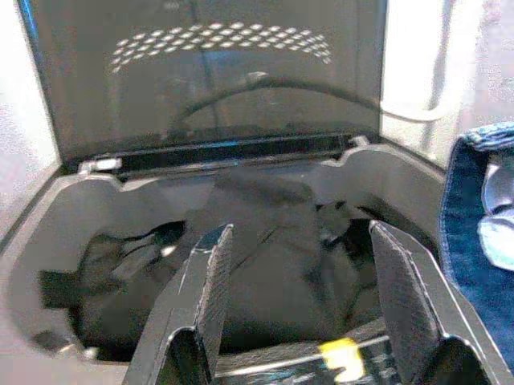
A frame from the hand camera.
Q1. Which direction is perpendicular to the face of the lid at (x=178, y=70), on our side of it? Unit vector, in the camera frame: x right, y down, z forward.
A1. [0.25, 0.43, -0.87]

